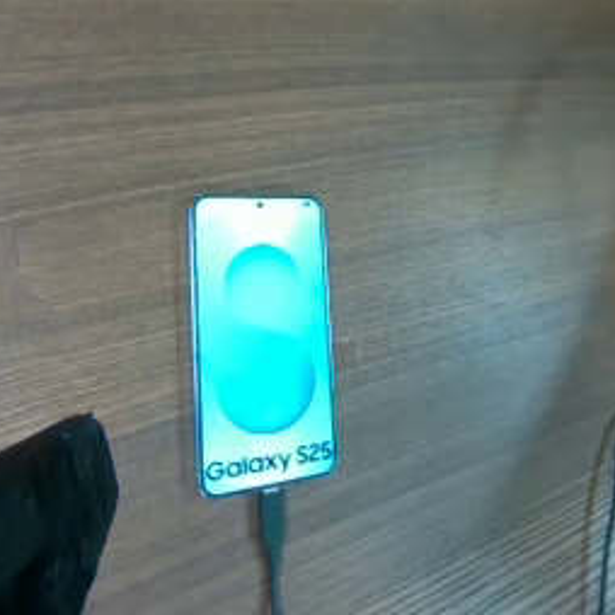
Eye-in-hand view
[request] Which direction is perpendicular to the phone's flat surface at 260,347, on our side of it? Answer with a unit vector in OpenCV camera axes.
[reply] (0.35, -0.05, -0.93)
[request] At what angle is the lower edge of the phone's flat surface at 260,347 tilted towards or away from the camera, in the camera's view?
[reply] 0°
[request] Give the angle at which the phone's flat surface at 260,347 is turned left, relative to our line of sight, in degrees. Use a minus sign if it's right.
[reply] -18
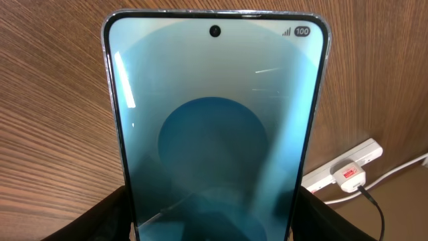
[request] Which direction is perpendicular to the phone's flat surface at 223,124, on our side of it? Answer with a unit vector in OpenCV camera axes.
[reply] (-0.03, 0.35, -0.94)
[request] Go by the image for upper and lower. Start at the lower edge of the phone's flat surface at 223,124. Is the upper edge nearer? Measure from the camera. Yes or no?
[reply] Yes
